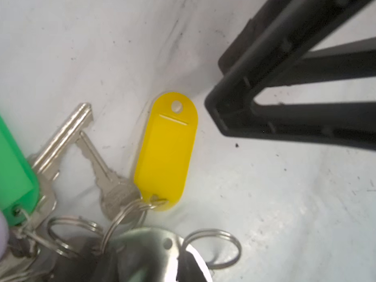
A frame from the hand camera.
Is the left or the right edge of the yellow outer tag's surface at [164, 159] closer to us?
the left edge
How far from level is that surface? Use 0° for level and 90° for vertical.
2°
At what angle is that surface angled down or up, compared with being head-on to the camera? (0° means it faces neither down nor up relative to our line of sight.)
up by 5°
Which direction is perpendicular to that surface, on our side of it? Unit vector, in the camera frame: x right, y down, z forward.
(0.36, -0.15, -0.92)
